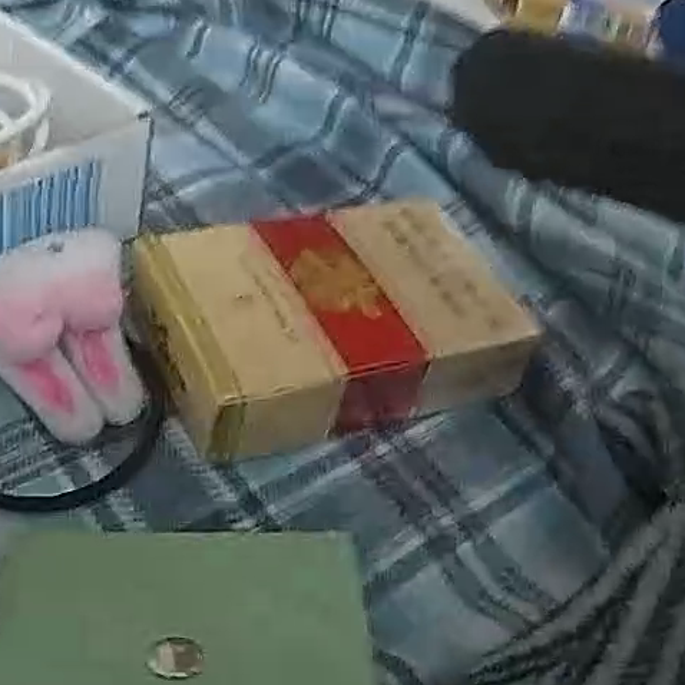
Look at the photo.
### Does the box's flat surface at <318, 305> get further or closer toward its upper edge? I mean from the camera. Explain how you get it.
Normal (right, down, forward): [0.23, -0.69, -0.68]
Result: Further.

